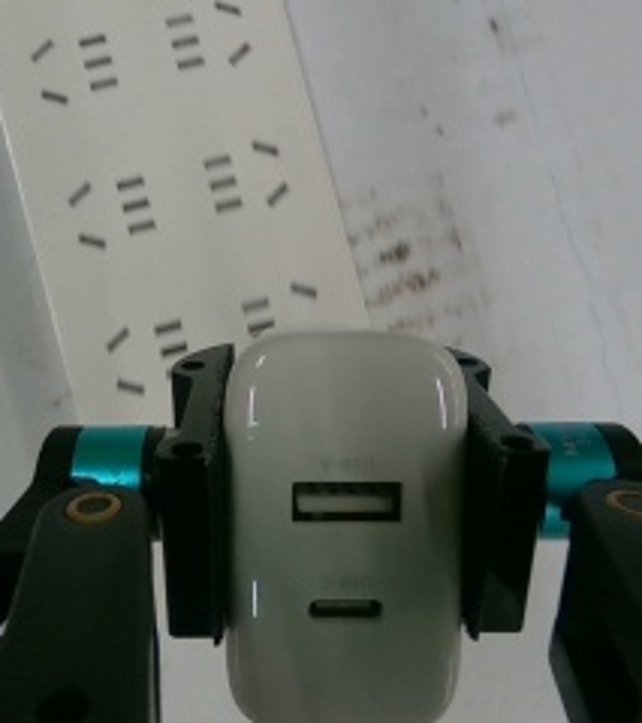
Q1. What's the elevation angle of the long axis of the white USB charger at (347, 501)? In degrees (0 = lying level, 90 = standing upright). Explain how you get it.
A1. Ends: right (402, 501); left (293, 501)
Axis, left to right (right, down, forward): x=1.00, y=0.00, z=0.09
Up: x=0.16, y=-0.03, z=-0.99
Result: 4°.

